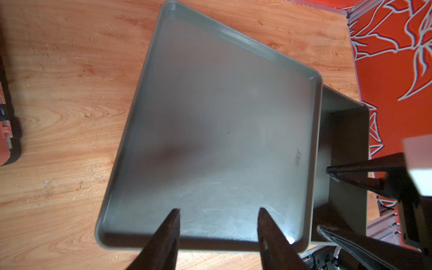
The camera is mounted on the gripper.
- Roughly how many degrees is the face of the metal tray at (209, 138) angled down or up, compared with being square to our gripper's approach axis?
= 32 degrees up
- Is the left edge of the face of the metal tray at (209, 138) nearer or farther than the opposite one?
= Nearer
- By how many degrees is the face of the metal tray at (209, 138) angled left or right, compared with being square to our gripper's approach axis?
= 20 degrees right
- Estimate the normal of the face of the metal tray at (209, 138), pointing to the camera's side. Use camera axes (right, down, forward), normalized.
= x=0.28, y=-0.06, z=-0.96
